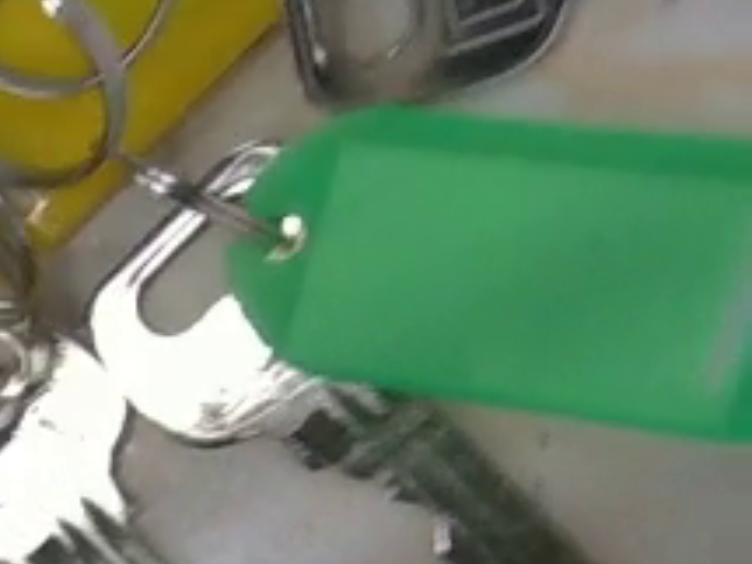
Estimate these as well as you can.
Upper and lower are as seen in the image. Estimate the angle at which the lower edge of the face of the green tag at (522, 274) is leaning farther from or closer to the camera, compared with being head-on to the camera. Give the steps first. Normal (right, down, forward): [0.00, -0.12, -0.99]
Result: Closer to the camera by 7 degrees.
